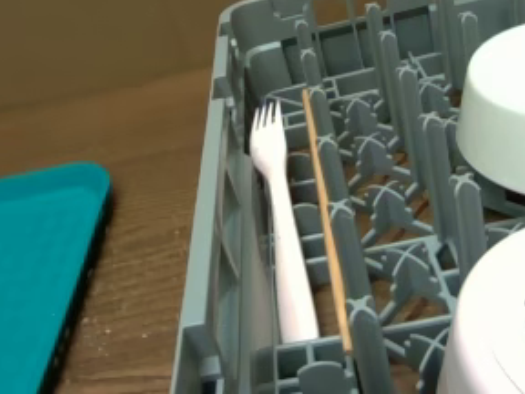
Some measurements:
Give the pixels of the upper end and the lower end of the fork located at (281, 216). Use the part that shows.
(262, 104) and (302, 340)
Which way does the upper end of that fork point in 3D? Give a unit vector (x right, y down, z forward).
[-0.14, -0.90, 0.41]
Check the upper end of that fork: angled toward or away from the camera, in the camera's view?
Away.
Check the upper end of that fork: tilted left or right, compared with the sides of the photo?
Left.
